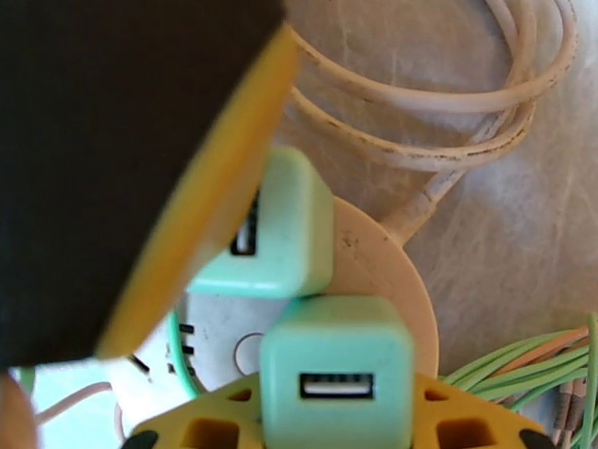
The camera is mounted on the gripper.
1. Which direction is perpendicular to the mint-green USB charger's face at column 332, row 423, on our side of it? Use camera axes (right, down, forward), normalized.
(-0.11, -0.08, -0.99)
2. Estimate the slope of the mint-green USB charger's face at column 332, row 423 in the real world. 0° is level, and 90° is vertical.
10°
